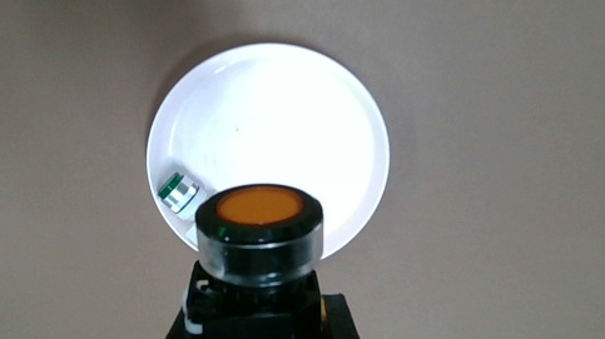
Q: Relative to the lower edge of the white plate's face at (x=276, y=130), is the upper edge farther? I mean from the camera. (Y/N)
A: N
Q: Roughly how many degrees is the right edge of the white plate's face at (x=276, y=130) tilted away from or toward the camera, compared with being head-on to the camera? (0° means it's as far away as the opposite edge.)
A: 2° away from the camera
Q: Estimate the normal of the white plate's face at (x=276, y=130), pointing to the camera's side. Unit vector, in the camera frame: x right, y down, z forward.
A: [0.09, 0.36, -0.93]
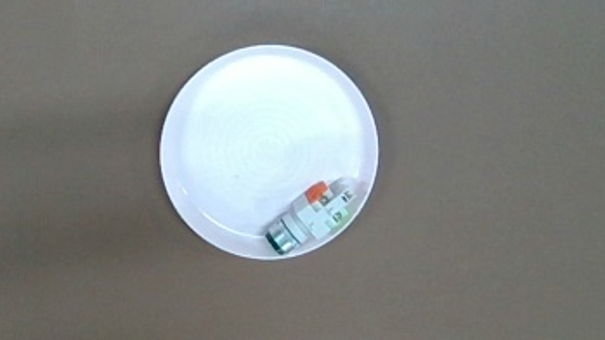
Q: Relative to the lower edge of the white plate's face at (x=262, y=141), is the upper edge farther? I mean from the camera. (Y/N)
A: N
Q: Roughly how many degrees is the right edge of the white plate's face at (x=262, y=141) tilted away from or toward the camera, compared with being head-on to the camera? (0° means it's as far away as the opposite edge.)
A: 3° away from the camera
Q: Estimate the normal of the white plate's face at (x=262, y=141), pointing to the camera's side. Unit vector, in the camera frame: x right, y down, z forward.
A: [0.10, 0.22, -0.97]
